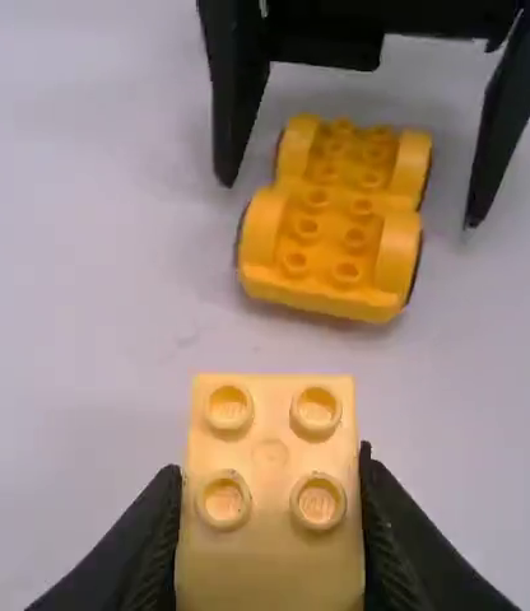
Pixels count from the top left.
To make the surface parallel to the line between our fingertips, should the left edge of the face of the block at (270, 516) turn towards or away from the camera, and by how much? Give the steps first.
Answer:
Normal (right, down, forward): (-0.03, -0.42, -0.91)
Line between the fingertips: (1.00, -0.01, -0.01)
Result: turn it towards the camera by 1°
